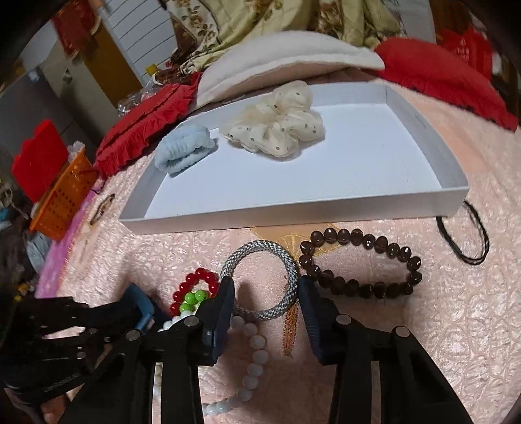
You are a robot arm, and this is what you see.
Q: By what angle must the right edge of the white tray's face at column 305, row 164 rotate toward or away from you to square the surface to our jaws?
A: turn it away from me by 18°
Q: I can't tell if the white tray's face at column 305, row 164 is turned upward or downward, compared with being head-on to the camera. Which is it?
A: up
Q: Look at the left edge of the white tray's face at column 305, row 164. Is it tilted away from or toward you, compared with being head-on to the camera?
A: away
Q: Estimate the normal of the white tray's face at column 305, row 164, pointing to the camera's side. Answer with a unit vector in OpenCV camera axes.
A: [-0.31, -0.59, -0.74]
